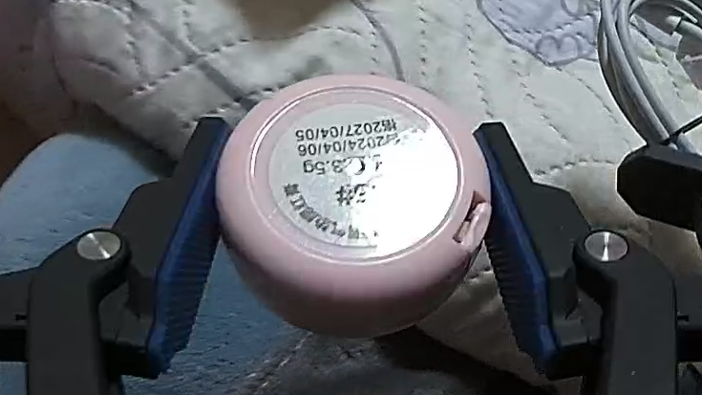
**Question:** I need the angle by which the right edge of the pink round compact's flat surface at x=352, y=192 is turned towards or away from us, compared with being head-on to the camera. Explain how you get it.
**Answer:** Normal (right, down, forward): x=0.07, y=-0.44, z=-0.89
Result: 4° away

